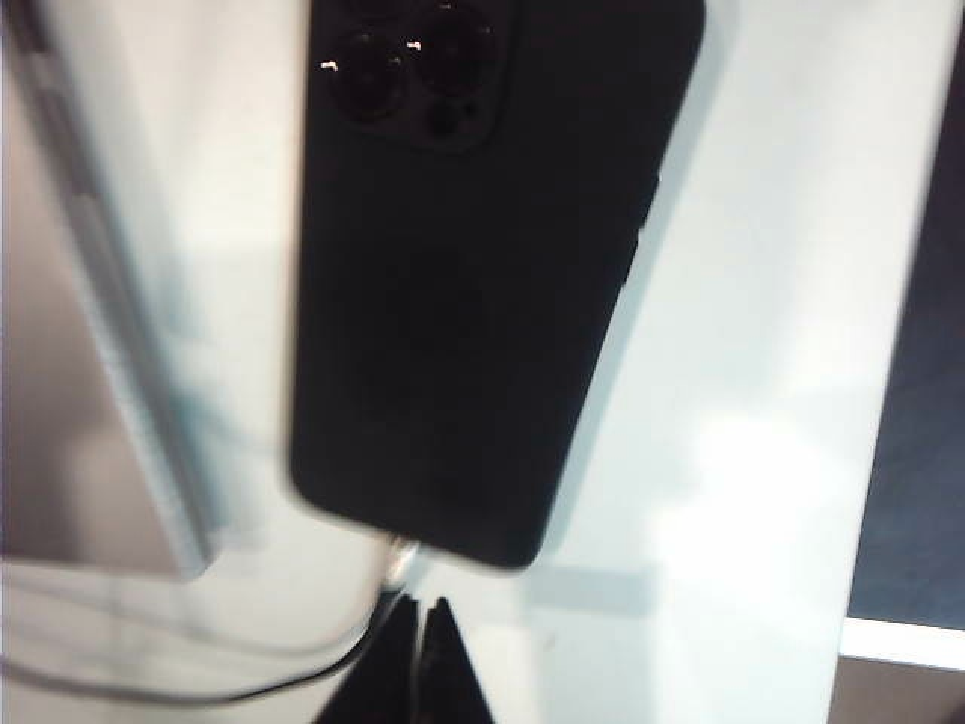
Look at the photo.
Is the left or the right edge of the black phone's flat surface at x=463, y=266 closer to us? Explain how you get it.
Normal (right, down, forward): [-0.24, 0.46, -0.85]
Result: right

